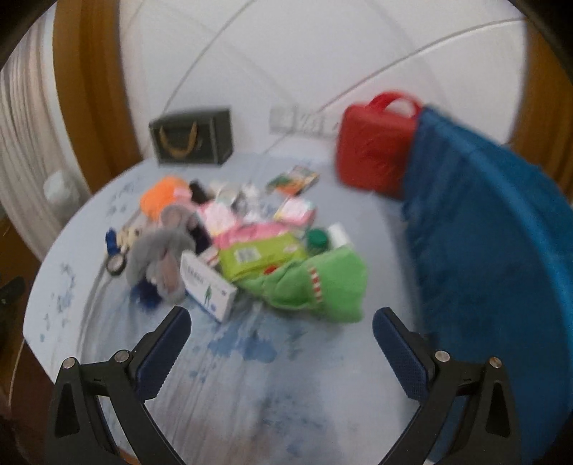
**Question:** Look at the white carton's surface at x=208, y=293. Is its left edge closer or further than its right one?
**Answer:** further

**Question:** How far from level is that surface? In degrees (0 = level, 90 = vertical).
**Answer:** 53°

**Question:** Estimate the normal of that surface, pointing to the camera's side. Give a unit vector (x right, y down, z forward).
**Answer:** [-0.43, 0.03, -0.90]

